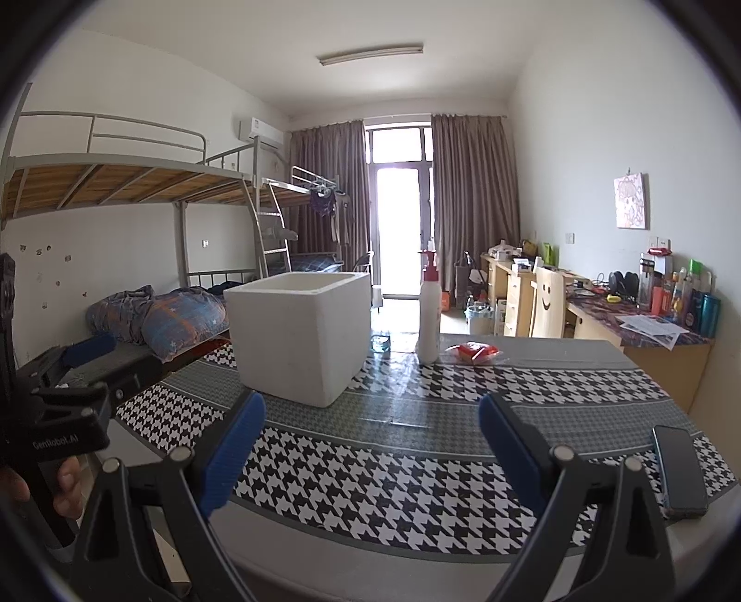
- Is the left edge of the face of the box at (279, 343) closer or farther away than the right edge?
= farther away
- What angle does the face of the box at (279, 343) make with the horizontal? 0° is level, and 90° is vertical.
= 90°
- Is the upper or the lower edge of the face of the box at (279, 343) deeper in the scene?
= lower
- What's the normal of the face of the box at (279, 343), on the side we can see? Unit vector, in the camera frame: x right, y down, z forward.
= [-0.34, 0.23, -0.91]
